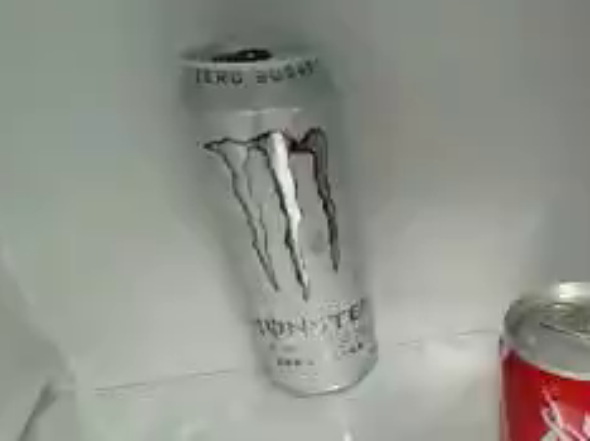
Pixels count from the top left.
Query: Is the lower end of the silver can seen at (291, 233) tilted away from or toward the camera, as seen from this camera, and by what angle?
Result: Away by 24°.
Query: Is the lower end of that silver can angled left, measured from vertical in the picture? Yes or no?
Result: No.
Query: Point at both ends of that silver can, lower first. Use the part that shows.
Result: (327, 392) and (249, 43)
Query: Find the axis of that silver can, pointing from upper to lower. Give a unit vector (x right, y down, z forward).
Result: [0.15, 0.92, 0.37]
